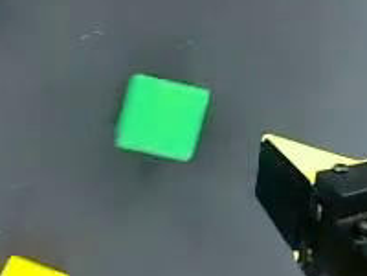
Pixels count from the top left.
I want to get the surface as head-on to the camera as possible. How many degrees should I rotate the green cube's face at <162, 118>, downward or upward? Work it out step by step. Normal (right, down, forward): x=0.19, y=0.14, z=-0.97
Result: turn it 5 degrees upward
